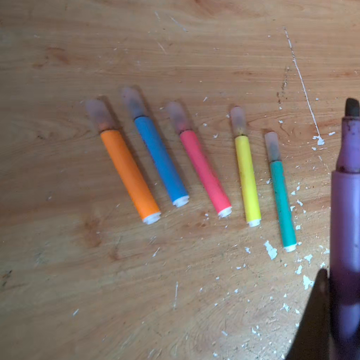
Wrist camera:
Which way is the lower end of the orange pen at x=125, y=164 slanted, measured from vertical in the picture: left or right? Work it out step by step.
Ends: lower x=154, y=222; upper x=91, y=99
Result: Right.
